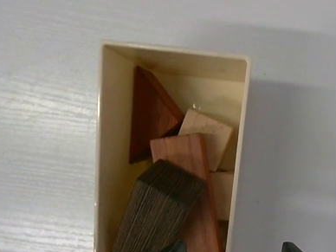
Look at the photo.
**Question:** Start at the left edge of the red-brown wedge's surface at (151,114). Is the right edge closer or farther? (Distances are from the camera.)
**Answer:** Closer.

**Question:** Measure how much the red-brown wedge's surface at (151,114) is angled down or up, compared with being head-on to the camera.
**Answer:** Up by 3°.

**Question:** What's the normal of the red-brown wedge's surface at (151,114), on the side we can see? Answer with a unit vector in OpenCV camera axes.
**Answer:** [-0.28, -0.02, -0.96]

